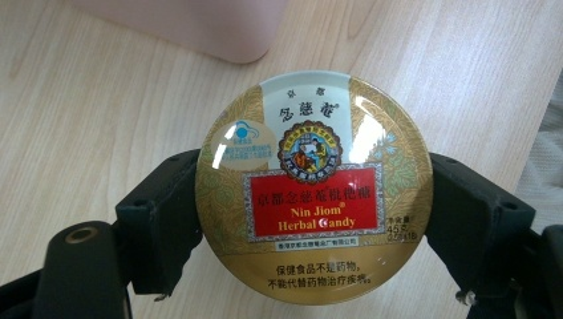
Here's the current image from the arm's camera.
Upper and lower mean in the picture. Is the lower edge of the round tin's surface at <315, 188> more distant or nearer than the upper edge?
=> More distant.
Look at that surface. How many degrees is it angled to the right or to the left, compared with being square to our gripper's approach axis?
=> Left by 2°.
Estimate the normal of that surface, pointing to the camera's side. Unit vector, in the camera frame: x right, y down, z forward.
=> (-0.03, 0.08, -1.00)
